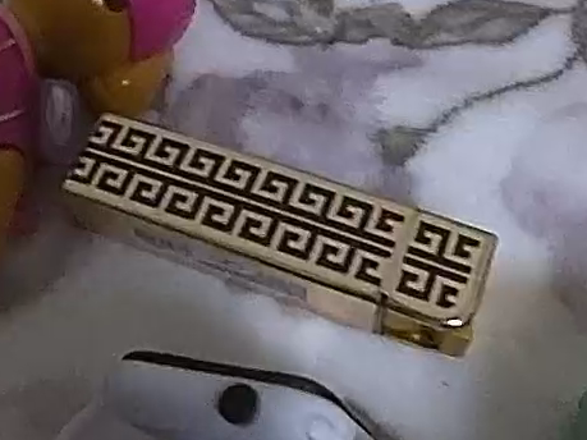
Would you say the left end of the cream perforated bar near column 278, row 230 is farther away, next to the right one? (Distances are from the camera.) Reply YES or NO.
YES
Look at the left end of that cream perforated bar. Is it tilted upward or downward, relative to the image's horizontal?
Upward
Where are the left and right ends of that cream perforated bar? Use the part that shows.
column 73, row 156 and column 482, row 308
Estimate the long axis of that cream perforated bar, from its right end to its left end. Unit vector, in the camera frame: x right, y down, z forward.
(-0.92, -0.34, 0.21)
